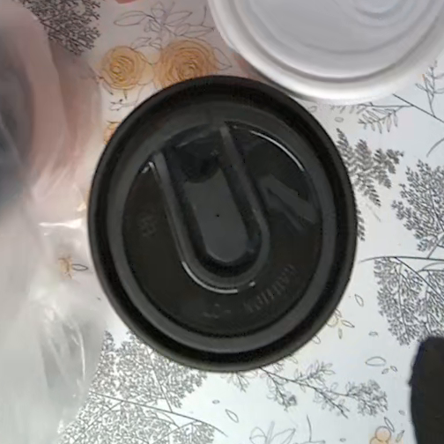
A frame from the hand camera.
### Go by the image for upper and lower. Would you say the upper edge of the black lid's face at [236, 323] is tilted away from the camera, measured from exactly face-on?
No

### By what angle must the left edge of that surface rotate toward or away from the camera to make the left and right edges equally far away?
Turn it away from the camera by 3°

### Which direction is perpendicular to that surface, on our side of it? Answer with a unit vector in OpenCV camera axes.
[0.03, 0.13, -0.99]

